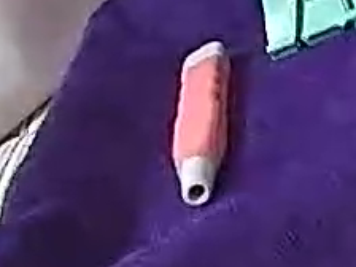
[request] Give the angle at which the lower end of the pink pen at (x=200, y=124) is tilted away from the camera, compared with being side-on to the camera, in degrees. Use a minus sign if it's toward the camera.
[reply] -60
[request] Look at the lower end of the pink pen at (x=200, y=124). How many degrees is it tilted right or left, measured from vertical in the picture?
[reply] Left by 5 deg
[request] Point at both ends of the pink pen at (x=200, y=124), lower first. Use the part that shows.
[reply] (x=194, y=206) and (x=209, y=43)
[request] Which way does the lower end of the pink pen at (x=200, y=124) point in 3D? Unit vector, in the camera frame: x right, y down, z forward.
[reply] x=-0.03, y=0.51, z=-0.86
